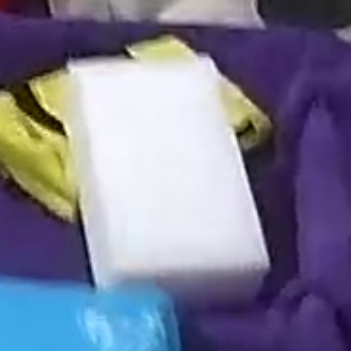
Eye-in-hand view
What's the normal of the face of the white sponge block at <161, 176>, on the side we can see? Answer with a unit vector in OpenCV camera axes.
(0.09, -0.53, -0.85)
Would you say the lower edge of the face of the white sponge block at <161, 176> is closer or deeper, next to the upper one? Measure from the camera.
closer
